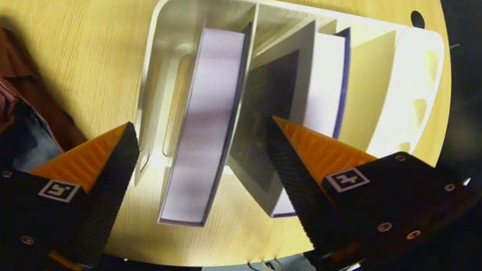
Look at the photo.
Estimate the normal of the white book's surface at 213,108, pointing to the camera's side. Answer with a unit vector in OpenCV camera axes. [0.22, 0.17, -0.96]
